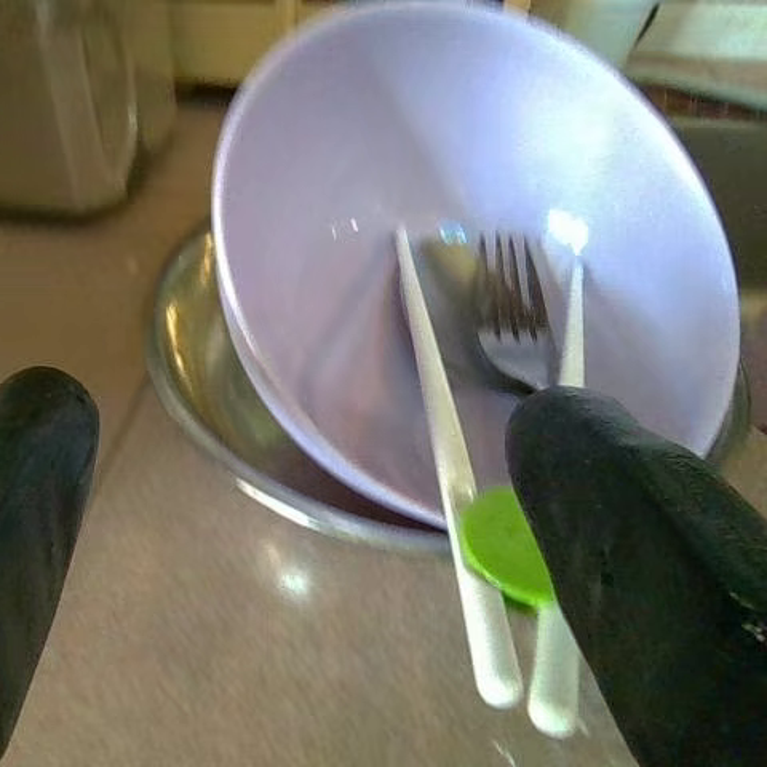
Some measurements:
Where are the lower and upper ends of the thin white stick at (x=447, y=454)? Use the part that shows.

(x=500, y=707) and (x=399, y=228)

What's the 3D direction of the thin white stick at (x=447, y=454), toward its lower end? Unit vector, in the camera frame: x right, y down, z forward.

(0.09, 0.69, -0.72)

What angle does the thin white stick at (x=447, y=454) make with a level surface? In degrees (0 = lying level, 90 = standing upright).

3°

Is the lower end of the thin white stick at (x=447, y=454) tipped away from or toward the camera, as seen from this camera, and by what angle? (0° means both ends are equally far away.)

toward the camera by 45°

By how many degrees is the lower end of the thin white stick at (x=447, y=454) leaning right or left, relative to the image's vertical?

right by 12°

